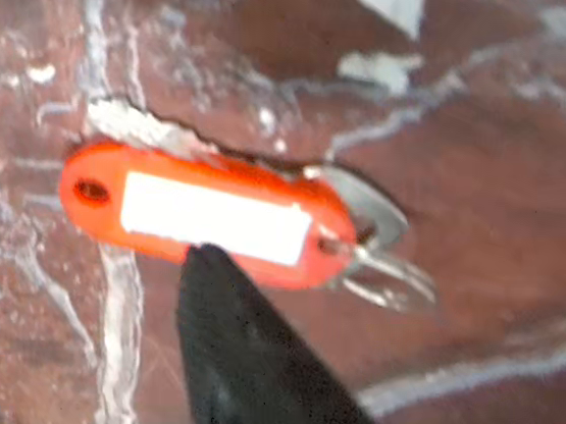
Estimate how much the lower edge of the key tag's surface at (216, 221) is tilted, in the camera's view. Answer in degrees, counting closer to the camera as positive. -51
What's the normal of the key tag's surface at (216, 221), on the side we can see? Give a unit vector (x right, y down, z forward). (0.06, 0.77, -0.64)
